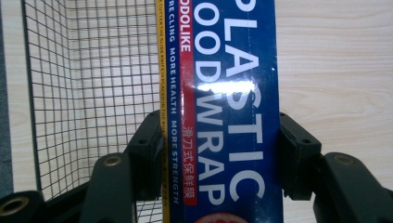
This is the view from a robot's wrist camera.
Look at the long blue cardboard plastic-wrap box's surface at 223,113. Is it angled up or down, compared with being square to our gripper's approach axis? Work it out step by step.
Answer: Normal (right, down, forward): x=0.13, y=-0.06, z=-0.99
Fingers: x=0.00, y=-0.30, z=0.95
Result: Up
